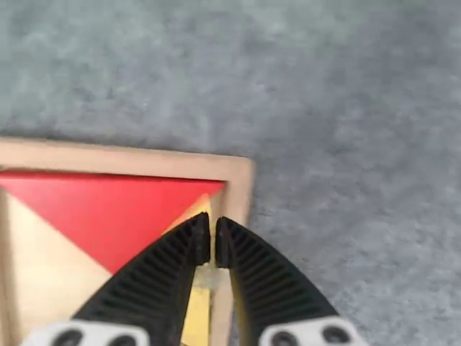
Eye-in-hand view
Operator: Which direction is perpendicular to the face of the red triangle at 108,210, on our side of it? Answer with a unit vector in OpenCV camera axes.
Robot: [0.18, 0.30, -0.94]
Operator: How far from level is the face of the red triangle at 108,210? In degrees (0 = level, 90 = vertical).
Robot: 1 degree
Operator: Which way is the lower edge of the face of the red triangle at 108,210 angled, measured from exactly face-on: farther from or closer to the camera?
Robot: farther
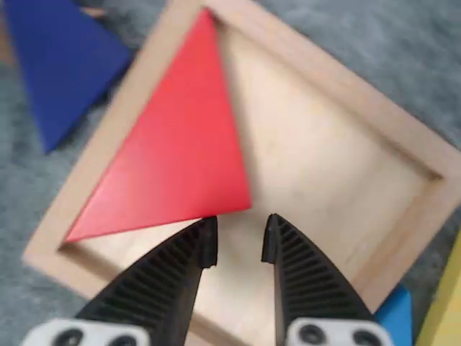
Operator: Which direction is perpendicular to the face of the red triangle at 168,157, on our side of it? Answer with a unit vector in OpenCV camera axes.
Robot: [-0.03, 0.13, -0.99]
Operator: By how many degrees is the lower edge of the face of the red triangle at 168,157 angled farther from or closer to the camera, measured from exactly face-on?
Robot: farther by 5 degrees
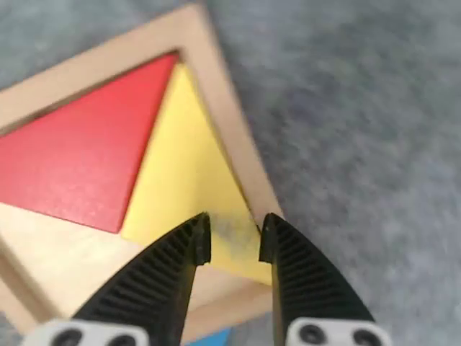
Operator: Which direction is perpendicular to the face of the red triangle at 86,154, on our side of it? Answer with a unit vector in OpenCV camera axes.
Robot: [0.06, 0.32, -0.94]
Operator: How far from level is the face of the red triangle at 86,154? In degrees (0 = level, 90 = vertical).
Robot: 1 degree
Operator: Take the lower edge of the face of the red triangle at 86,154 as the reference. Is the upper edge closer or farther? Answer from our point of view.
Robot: closer
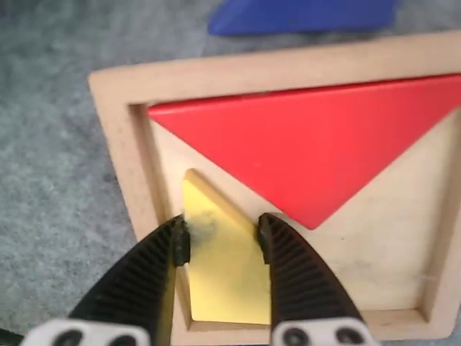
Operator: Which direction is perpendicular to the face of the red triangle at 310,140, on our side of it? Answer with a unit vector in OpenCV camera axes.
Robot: [-0.03, 0.49, -0.87]
